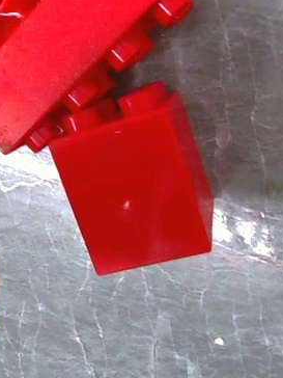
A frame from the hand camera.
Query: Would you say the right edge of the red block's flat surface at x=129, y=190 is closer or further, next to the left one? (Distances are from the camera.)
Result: Closer
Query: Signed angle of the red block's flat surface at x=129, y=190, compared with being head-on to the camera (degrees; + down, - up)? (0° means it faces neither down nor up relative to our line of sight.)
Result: 24
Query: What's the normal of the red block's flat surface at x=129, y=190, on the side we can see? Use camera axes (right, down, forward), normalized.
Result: x=-0.19, y=0.40, z=-0.90
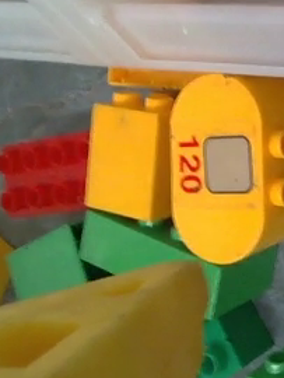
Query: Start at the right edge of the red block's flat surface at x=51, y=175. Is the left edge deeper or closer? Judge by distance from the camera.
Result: Deeper
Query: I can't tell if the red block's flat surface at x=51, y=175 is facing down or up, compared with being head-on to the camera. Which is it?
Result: Down
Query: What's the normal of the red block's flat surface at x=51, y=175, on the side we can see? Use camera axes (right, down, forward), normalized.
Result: x=-0.75, y=0.16, z=-0.64
